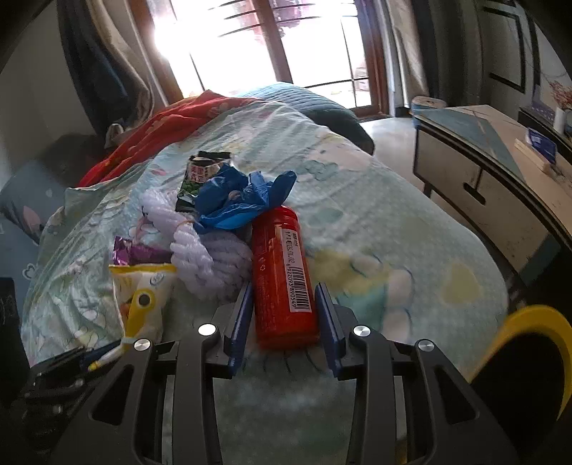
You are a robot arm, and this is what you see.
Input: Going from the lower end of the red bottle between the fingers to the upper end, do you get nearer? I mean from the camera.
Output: no
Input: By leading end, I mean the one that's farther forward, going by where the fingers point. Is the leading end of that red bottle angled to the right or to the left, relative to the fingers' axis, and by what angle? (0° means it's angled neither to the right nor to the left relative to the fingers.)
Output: 6° to the left
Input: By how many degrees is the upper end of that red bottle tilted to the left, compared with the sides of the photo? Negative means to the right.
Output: 5
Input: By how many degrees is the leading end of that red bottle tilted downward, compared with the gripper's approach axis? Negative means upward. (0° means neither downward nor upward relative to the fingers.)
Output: -34
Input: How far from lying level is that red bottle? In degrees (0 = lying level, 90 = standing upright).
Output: 2°
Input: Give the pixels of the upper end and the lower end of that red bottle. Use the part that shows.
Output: (275, 207) and (287, 349)
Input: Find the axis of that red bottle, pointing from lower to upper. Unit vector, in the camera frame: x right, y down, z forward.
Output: x=-0.09, y=-0.75, z=0.66
